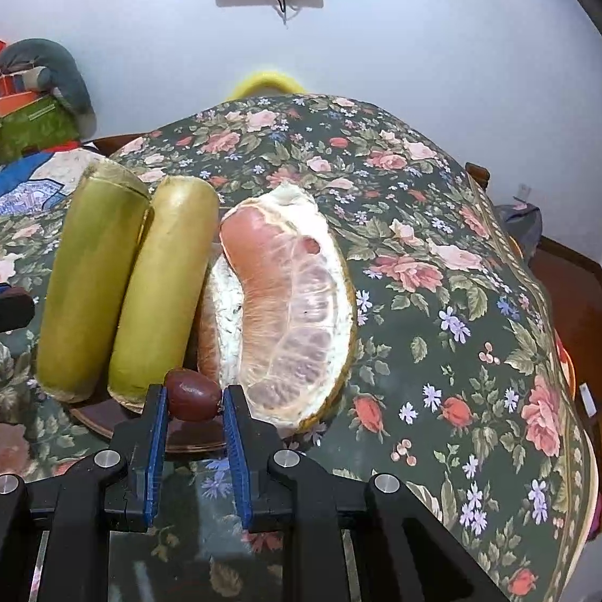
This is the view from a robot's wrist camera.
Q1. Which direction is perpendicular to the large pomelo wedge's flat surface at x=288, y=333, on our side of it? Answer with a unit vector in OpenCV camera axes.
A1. x=-0.28, y=-0.28, z=-0.92

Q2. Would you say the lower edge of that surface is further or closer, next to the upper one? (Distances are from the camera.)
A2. Closer

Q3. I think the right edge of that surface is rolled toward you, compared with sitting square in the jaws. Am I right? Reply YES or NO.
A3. YES

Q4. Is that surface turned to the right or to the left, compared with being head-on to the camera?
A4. Left

